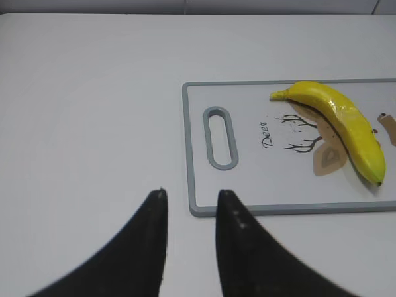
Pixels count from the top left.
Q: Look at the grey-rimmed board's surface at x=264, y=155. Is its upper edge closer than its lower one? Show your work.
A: Normal (right, down, forward): [0.03, -0.61, -0.79]
Result: No.
